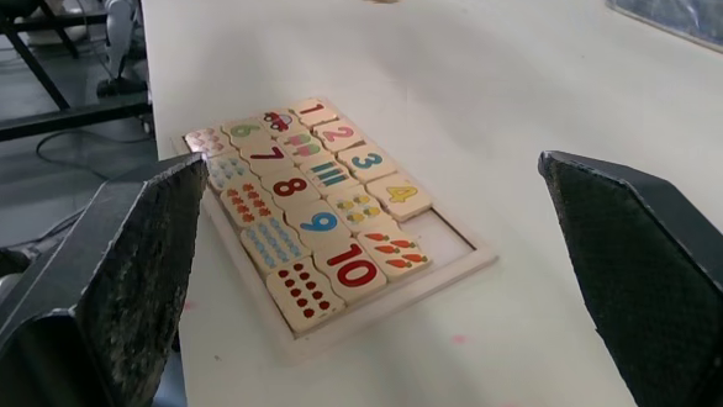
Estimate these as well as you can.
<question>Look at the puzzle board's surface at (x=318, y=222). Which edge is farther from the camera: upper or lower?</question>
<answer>The upper edge</answer>
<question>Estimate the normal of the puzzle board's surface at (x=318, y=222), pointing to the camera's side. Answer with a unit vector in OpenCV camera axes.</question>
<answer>x=0.05, y=-0.72, z=-0.69</answer>
